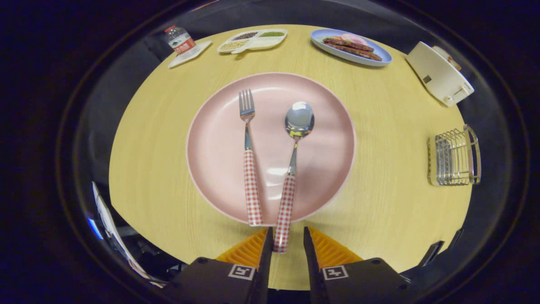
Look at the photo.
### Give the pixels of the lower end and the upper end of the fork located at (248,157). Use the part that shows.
(257,225) and (247,89)

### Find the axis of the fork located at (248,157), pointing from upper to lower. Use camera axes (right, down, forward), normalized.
x=0.12, y=0.88, z=-0.46

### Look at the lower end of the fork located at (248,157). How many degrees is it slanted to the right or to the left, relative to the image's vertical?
Right by 4 deg

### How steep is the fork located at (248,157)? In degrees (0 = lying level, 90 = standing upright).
12 deg

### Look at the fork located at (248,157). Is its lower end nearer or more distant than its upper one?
Nearer

